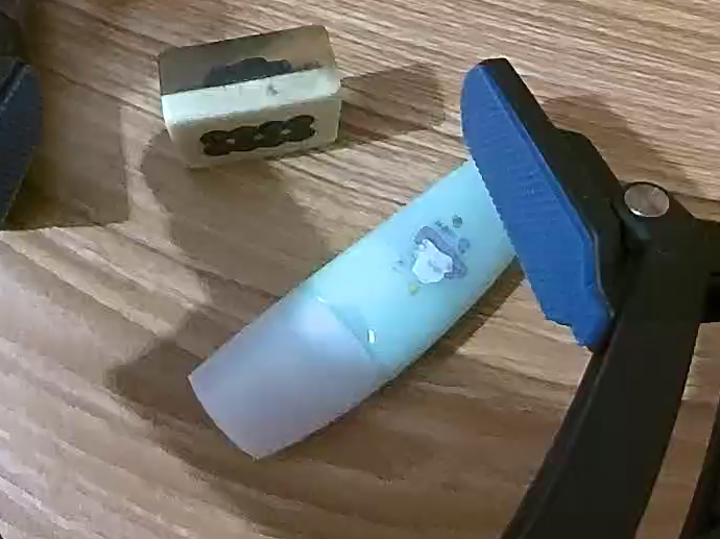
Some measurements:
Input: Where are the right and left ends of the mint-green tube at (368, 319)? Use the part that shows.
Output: (504, 192) and (219, 428)
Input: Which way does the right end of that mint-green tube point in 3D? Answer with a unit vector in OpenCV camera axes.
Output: x=0.73, y=-0.64, z=0.22
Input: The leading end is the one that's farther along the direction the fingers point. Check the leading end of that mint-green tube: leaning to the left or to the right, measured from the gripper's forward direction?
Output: right
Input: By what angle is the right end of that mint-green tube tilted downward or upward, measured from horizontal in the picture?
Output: up by 40°
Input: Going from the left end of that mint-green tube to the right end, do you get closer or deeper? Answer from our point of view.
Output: deeper
